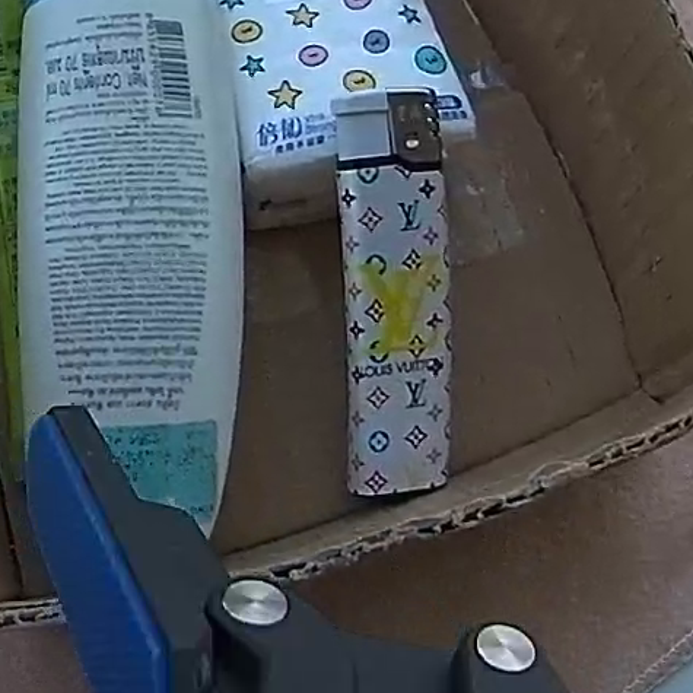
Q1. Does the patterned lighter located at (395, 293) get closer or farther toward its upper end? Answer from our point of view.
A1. closer

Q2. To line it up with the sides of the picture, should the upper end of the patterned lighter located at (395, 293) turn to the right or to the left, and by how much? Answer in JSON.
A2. {"turn": "right", "degrees": 2}

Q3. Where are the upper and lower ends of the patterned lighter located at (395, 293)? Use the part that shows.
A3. (380, 91) and (392, 496)

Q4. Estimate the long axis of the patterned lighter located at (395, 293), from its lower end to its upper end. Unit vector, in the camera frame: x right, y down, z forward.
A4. [-0.04, -0.98, -0.19]

